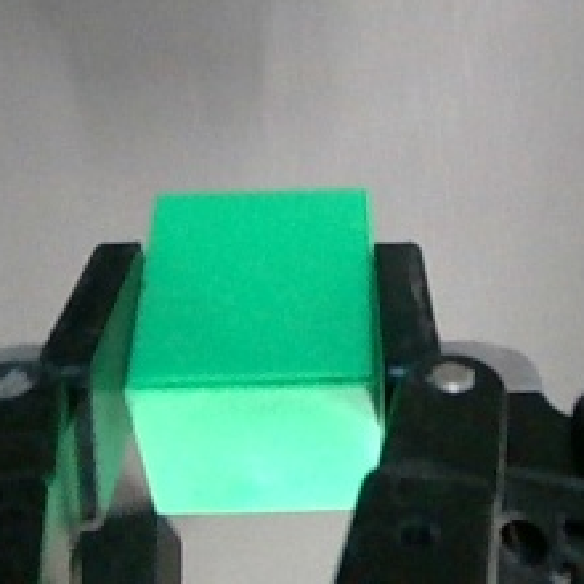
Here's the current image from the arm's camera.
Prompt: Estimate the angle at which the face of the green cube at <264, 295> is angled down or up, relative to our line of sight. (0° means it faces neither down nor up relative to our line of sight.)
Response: Up by 38 degrees.

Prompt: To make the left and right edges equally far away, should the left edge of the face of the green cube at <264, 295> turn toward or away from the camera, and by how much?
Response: Turn it toward the camera by 5 degrees.

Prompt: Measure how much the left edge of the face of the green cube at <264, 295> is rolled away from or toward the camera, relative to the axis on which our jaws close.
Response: 0 degrees.

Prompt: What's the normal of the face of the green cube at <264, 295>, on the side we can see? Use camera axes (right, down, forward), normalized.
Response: x=-0.05, y=-0.62, z=-0.79

